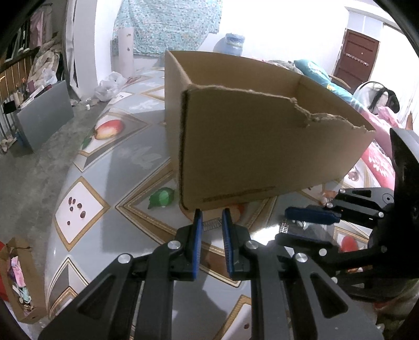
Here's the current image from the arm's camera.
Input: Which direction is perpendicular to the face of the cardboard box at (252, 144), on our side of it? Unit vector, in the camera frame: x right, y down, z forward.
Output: (0.24, 0.74, -0.63)
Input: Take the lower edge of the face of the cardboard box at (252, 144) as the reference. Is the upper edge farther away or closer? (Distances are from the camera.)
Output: closer
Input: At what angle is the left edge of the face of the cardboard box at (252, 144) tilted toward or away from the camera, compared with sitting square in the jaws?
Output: toward the camera by 14 degrees
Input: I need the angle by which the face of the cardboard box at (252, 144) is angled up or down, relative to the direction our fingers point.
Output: down by 37 degrees
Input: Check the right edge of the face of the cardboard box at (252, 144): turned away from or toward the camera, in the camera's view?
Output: away from the camera
